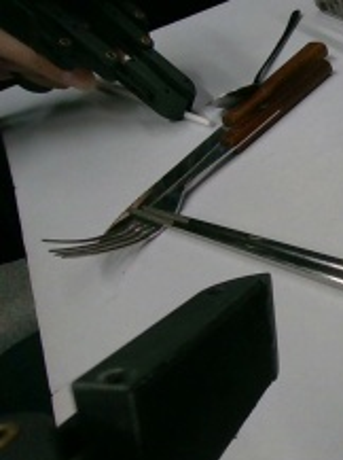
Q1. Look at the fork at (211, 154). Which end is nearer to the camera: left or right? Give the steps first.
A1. Ends: right (327, 51); left (81, 271)
Axis, left to right (right, down, forward): [0.66, -0.72, 0.20]
Result: Left

